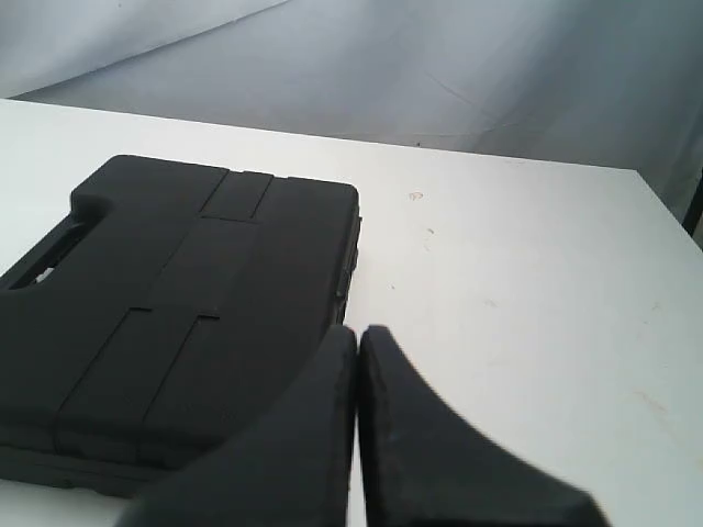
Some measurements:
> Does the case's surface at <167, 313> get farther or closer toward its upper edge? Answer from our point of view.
farther
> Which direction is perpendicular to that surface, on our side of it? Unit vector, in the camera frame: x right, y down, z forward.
[0.10, -0.81, -0.58]
